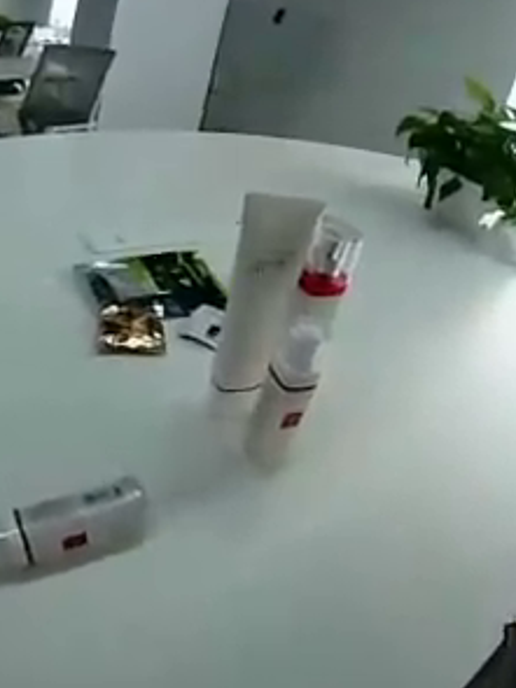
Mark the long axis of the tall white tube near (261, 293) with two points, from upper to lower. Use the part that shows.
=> (289, 192) and (233, 396)
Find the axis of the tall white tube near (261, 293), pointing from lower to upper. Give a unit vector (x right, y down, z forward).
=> x=0.23, y=-0.81, z=-0.54
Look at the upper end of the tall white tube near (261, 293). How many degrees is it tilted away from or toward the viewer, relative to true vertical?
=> Away by 2 degrees
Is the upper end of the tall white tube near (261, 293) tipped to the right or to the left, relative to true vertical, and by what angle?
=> Left by 1 degree
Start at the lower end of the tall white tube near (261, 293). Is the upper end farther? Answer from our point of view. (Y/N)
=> N
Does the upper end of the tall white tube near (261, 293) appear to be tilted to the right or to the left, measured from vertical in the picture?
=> Right
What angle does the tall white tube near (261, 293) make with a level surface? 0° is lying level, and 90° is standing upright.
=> 88 degrees
